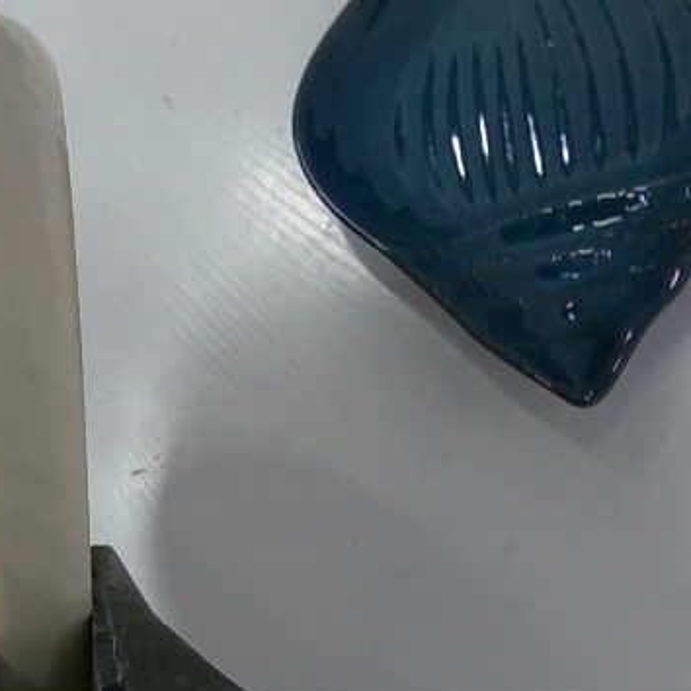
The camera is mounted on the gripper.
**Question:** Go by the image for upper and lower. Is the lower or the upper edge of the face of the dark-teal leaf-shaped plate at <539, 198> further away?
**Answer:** upper

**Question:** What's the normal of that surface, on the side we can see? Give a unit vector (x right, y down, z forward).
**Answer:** x=-0.25, y=-0.28, z=-0.93

